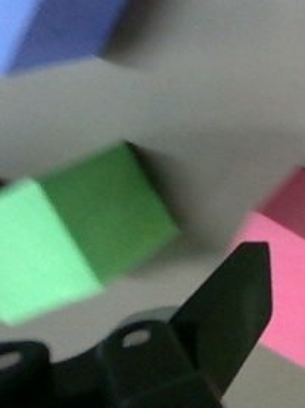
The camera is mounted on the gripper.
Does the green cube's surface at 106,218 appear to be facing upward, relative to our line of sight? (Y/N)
Y
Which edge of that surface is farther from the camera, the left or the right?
the right edge
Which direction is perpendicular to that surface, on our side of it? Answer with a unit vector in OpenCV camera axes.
(0.67, -0.34, -0.66)
